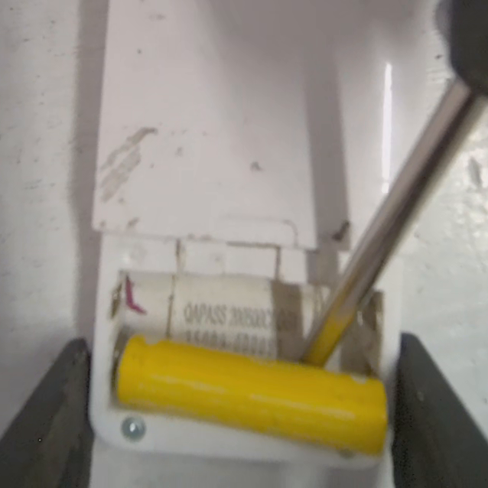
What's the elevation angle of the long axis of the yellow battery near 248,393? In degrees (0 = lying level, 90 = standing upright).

3°

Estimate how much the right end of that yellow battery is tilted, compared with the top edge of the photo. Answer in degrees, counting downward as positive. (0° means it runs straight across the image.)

12

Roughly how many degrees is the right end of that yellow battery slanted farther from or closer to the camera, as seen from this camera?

farther by 4°

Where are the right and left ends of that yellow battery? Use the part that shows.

386,423 and 118,364

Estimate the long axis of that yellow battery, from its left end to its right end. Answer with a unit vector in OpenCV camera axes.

[0.99, 0.17, 0.02]

